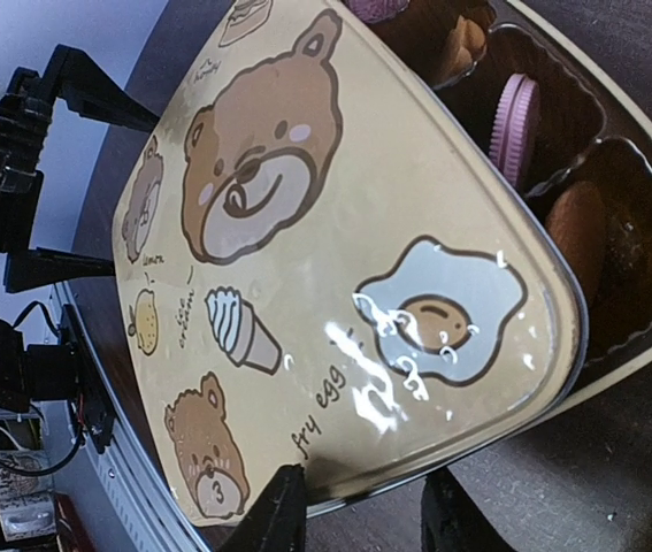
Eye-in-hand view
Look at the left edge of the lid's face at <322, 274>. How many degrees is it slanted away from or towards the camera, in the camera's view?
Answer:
42 degrees away
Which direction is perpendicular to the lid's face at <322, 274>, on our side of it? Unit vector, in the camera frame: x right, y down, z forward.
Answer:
x=-0.67, y=-0.06, z=-0.74
